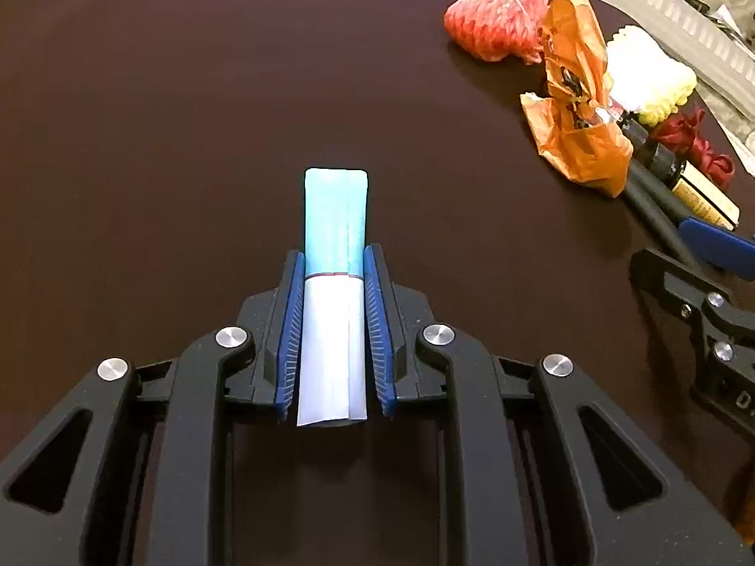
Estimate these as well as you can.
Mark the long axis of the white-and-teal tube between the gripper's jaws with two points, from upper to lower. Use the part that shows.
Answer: (334, 169) and (330, 426)
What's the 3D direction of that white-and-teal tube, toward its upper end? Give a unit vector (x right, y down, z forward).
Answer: (-0.04, -0.91, 0.40)
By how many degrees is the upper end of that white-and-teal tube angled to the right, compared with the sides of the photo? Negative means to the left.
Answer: 1
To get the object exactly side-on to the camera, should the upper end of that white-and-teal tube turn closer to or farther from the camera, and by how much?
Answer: turn it 24° closer to the camera
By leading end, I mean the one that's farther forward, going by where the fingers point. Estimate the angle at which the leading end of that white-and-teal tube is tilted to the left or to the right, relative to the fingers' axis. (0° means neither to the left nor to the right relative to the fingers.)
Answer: 1° to the right
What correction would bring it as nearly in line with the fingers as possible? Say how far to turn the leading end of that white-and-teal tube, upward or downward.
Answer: turn it 34° downward
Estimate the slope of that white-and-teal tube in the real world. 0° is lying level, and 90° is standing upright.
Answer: 0°
